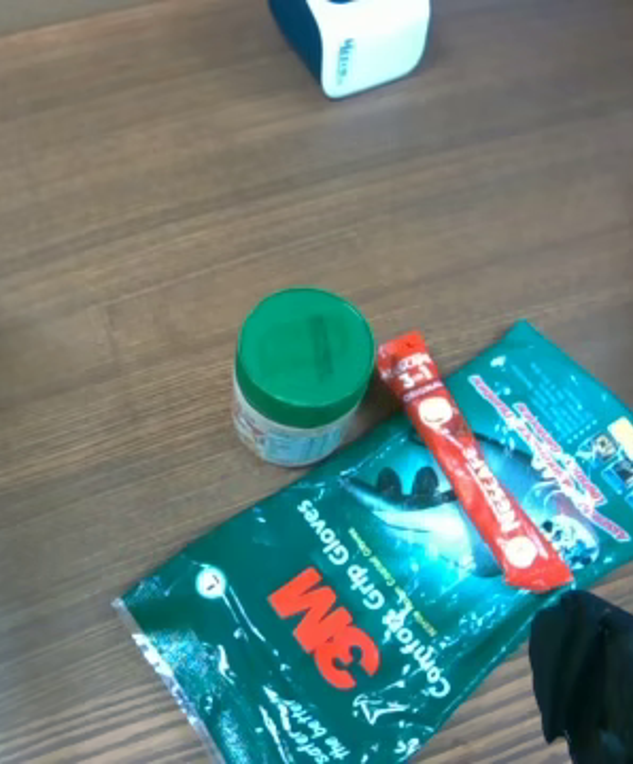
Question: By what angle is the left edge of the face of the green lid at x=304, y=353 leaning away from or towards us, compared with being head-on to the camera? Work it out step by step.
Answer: Normal (right, down, forward): x=0.11, y=-0.43, z=-0.90
Result: Towards by 6 degrees.

